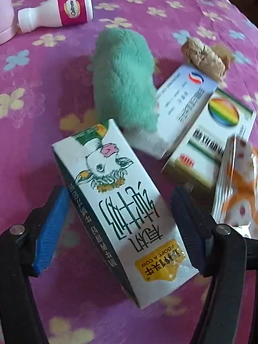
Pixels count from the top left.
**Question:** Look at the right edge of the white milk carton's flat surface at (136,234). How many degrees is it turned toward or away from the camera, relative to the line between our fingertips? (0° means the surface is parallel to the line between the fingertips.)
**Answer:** 1° toward

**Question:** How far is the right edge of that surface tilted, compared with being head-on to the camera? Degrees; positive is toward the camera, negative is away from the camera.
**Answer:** -5

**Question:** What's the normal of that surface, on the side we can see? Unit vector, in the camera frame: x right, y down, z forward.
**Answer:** (0.04, -0.27, -0.96)

